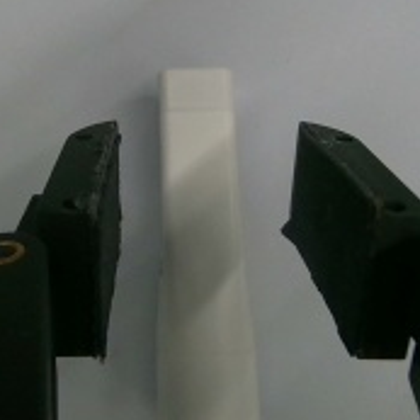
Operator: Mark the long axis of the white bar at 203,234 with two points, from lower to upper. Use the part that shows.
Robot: 210,418 and 197,70
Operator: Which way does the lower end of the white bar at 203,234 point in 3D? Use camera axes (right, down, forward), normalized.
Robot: (0.04, 0.99, -0.15)
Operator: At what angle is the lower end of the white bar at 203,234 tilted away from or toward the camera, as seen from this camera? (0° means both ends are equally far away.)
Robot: Toward by 7 degrees
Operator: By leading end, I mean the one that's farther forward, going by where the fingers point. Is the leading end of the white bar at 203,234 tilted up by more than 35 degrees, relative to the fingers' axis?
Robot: Yes
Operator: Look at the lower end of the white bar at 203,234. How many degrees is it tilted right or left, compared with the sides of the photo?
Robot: Right by 2 degrees
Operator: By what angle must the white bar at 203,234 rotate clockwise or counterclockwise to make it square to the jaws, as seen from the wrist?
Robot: Turn it clockwise by 1 degree
